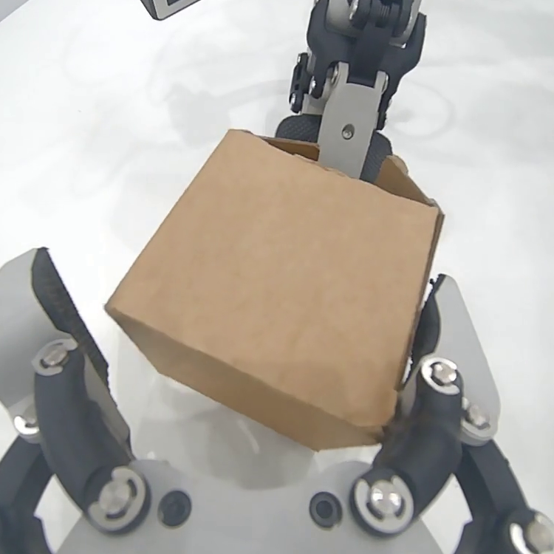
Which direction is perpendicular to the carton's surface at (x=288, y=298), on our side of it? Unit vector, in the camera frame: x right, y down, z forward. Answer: (0.21, -0.43, -0.88)
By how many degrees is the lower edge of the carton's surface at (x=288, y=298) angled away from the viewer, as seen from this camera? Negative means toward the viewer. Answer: -23
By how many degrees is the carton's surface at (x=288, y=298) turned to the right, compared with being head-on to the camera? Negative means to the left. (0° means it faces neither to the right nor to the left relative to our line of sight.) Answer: 15
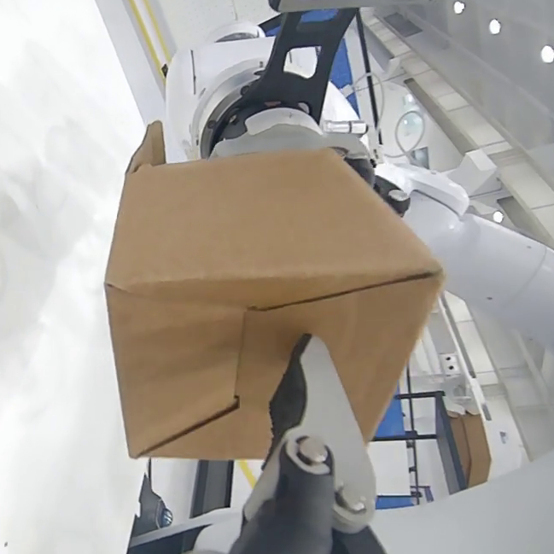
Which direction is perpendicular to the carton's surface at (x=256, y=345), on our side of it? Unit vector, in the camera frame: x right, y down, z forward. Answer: (0.22, 0.57, -0.79)
